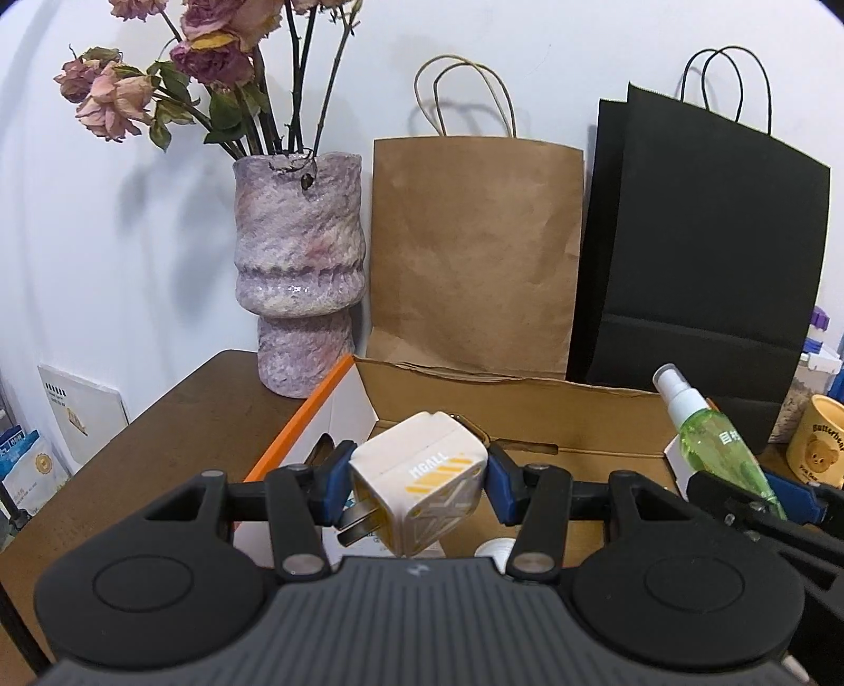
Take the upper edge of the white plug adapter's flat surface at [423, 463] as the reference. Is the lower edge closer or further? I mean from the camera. Closer.
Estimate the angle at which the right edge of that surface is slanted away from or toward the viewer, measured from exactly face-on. Toward the viewer by 2°.
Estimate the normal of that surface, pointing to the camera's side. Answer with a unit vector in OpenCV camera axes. [-0.03, -0.85, -0.52]
